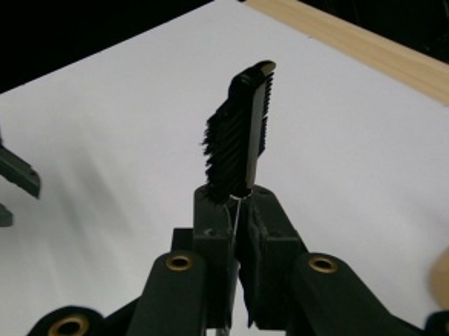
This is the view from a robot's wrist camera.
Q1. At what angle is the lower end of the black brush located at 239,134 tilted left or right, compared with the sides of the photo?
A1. 14 degrees left

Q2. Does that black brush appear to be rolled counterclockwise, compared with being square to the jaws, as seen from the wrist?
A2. no

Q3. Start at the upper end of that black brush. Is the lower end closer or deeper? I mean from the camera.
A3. deeper

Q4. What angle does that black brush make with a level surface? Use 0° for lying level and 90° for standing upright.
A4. 57 degrees

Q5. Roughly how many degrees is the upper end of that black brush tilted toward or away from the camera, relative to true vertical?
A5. 28 degrees away from the camera

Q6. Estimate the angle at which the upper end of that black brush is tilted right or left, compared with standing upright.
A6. 21 degrees right

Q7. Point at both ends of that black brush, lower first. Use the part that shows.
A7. 221,205 and 257,58

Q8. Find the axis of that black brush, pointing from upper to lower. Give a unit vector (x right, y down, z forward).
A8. (-0.21, 0.91, 0.36)

